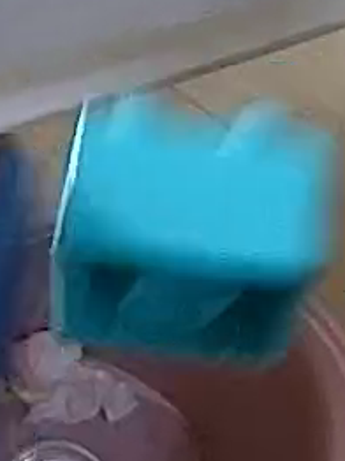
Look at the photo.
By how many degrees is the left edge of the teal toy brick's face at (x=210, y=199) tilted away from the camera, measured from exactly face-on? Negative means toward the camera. -6
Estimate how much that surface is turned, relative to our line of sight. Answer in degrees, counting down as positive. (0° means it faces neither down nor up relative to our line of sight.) -17
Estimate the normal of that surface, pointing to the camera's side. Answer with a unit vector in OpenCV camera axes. (0.07, -0.26, -0.96)
